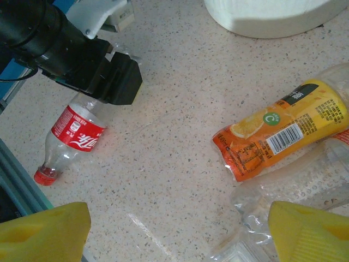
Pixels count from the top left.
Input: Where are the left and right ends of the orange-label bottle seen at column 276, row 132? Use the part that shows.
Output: column 224, row 162 and column 338, row 95
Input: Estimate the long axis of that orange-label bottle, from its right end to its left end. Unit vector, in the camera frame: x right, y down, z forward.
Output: x=-0.84, y=0.53, z=0.13
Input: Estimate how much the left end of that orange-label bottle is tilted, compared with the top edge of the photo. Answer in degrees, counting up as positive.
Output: -31
